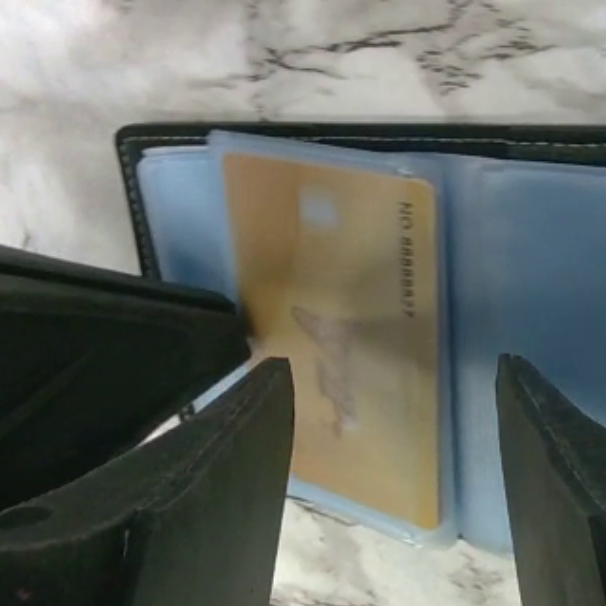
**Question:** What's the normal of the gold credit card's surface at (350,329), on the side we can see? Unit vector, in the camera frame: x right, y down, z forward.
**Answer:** x=-0.56, y=0.38, z=-0.74

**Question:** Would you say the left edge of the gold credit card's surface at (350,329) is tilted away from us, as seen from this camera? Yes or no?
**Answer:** Yes.

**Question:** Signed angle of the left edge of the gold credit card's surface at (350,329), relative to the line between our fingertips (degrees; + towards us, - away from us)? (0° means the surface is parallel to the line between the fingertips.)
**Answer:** -26

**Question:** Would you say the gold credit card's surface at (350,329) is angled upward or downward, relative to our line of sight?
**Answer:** Down.

